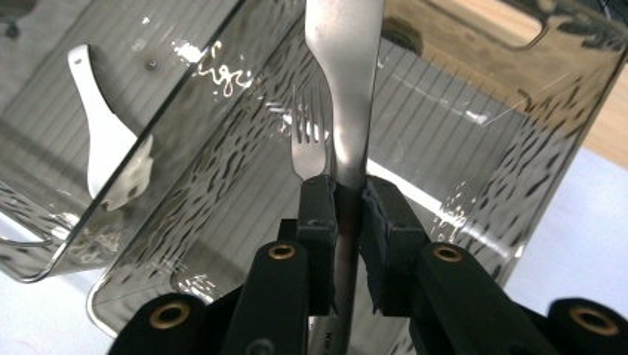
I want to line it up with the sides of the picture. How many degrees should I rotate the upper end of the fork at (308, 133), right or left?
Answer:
Turn it 2° right
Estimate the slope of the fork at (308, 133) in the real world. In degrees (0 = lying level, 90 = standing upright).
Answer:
10°
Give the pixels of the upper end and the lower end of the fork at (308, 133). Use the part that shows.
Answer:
(306, 86) and (309, 179)
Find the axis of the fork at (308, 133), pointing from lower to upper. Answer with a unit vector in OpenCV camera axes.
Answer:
(-0.03, -1.00, -0.01)
